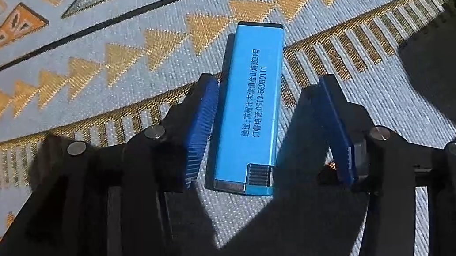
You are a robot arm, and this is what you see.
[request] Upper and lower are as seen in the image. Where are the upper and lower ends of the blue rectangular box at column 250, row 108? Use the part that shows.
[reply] column 261, row 22 and column 240, row 193
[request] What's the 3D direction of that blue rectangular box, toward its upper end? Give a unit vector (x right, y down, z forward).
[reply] x=0.15, y=-0.97, z=0.18
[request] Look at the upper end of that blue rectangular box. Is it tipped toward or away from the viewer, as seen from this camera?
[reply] Away from the viewer
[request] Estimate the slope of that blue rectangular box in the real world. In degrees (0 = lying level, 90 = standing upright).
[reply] 1°
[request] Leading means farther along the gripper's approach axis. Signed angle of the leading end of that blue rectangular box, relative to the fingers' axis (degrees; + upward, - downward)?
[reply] 39
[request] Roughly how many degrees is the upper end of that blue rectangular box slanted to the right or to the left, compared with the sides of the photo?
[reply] 7° to the right
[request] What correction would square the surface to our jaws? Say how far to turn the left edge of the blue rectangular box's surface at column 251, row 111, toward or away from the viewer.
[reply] 0°
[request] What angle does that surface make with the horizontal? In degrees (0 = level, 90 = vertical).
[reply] 1°
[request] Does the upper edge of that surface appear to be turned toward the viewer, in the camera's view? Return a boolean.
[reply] False
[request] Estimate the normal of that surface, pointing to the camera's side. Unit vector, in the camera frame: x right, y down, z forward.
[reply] x=-0.11, y=-0.19, z=-0.97
